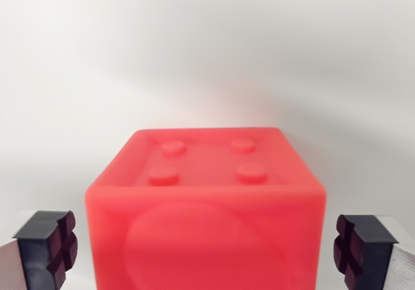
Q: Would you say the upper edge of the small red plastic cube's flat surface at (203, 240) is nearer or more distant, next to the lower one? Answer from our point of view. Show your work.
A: Normal (right, down, forward): x=0.01, y=0.32, z=-0.95
Result: nearer
